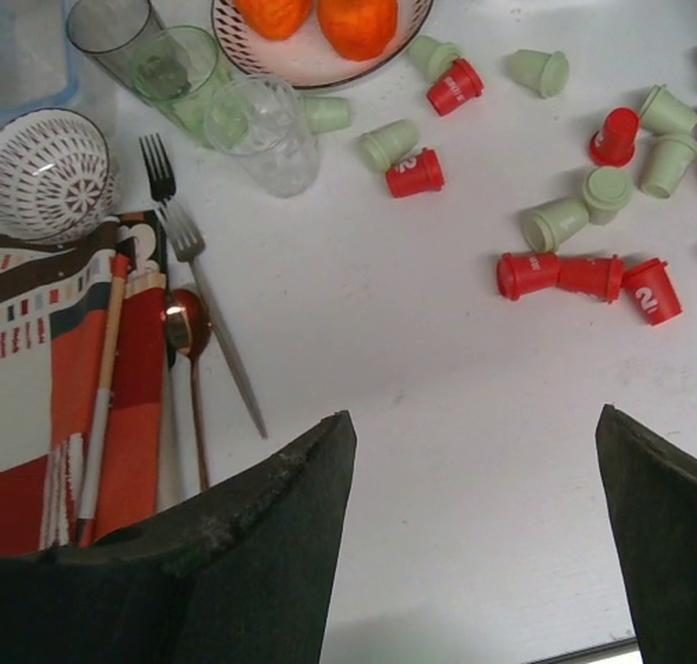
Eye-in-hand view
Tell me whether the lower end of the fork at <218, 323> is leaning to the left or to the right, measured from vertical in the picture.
to the right
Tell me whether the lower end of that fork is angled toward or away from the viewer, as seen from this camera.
toward the viewer
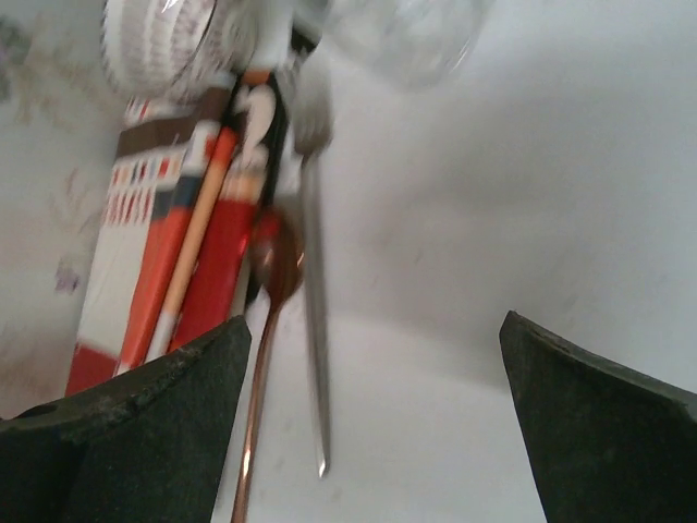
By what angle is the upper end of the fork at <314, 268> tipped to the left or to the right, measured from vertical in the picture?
2° to the left
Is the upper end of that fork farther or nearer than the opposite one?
farther
